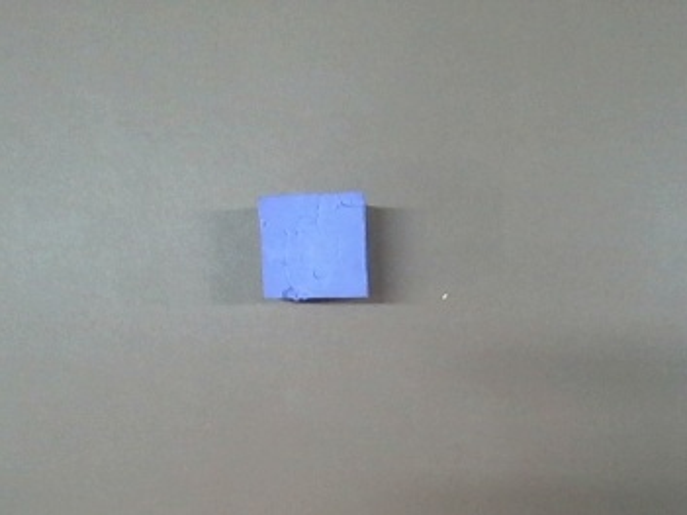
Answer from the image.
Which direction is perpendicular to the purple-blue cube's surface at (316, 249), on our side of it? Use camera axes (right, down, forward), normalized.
[-0.03, -0.04, -1.00]

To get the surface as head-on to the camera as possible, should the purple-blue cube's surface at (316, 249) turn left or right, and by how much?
turn it right by 4°

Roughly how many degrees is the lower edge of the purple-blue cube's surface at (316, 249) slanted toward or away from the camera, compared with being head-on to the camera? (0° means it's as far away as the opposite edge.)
toward by 3°

